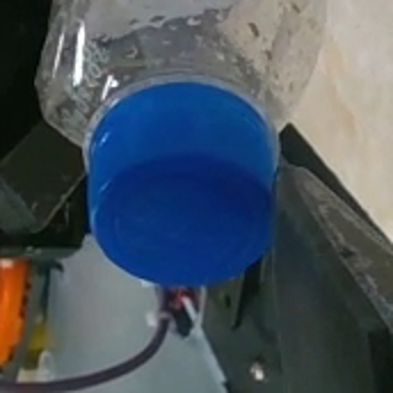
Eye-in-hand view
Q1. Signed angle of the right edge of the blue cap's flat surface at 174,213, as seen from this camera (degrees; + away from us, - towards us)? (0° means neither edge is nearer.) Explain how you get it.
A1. Normal (right, down, forward): (-0.04, 0.56, -0.82)
Result: -4

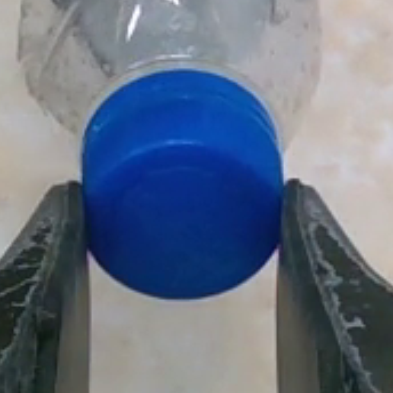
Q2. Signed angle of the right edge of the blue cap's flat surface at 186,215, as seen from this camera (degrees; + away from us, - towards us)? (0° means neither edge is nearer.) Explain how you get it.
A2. Normal (right, down, forward): (0.03, 0.51, -0.86)
Result: 1

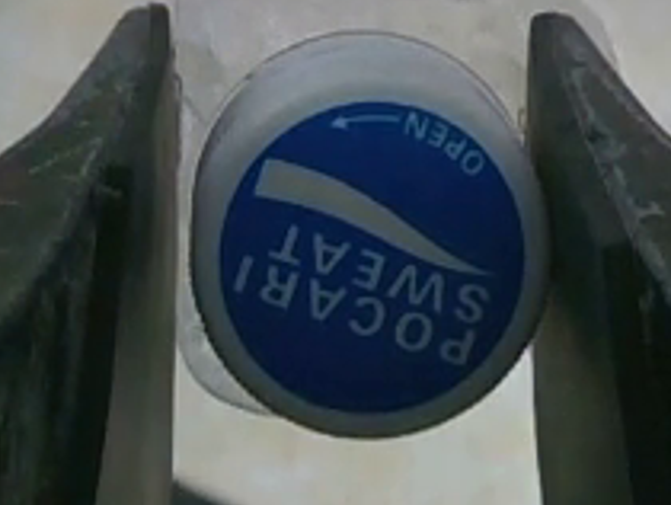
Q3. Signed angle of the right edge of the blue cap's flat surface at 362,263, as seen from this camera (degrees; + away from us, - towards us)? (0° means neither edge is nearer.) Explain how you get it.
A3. Normal (right, down, forward): (0.02, 0.32, -0.95)
Result: 2

